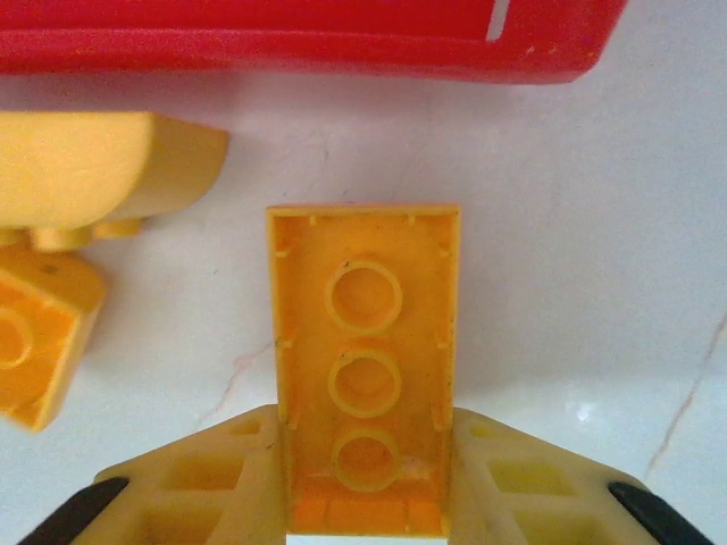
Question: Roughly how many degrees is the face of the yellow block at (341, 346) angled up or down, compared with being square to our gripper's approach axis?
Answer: 17 degrees up

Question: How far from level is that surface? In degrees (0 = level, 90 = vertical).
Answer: 4 degrees

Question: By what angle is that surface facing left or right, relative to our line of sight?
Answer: 5 degrees left

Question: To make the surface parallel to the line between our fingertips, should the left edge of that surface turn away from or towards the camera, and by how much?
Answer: Turn it 1 degree towards the camera

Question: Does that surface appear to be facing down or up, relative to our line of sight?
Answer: Down

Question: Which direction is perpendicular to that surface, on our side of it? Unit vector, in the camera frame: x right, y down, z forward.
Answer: [-0.03, 0.18, -0.98]

